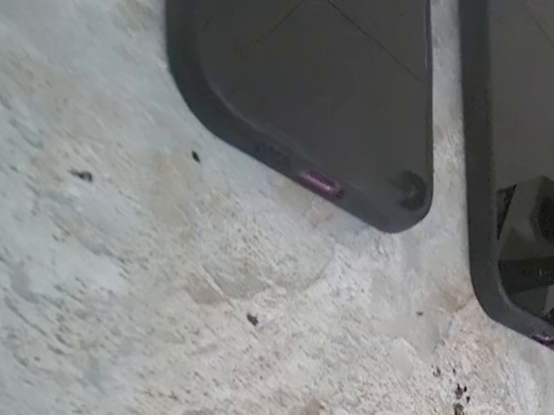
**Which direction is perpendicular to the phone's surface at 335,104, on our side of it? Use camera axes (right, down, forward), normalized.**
(0.58, -0.40, -0.71)

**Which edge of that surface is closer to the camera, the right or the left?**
The left edge.

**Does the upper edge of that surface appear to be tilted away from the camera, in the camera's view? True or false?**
True.

